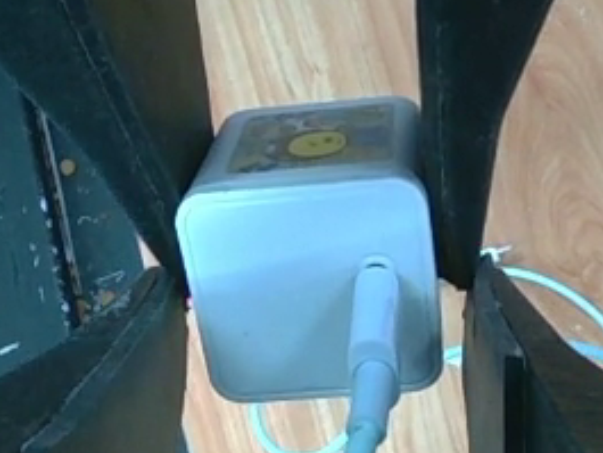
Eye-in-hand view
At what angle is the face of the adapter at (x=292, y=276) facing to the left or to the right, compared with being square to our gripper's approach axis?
0°
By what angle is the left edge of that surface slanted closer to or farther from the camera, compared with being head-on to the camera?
farther from the camera by 4°
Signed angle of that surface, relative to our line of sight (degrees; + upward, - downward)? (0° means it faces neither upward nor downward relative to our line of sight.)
-26
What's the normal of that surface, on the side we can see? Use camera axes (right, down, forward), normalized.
(-0.06, 0.39, -0.92)
